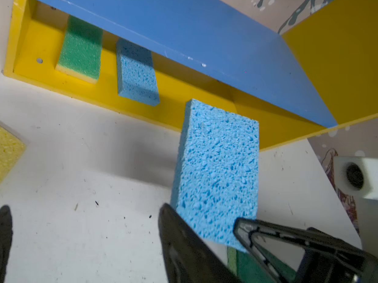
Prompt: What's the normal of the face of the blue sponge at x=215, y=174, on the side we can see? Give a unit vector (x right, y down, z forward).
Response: x=0.60, y=-0.07, z=-0.79

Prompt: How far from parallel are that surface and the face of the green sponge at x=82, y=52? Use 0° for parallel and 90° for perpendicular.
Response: 20 deg

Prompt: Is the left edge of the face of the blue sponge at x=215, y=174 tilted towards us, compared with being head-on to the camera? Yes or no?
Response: Yes

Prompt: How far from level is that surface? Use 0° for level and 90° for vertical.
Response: 21 deg

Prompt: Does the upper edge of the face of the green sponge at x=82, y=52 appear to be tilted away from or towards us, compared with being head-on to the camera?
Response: Away

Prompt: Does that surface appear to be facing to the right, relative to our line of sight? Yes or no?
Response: Yes

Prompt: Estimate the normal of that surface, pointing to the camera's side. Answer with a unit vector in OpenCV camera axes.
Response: x=0.72, y=-0.35, z=-0.60

